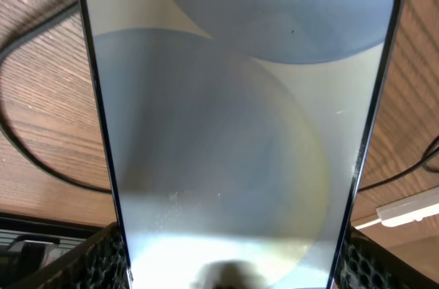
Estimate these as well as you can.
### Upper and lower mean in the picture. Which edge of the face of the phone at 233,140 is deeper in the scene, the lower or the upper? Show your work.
Normal (right, down, forward): [-0.09, 0.36, -0.93]
Result: the lower edge

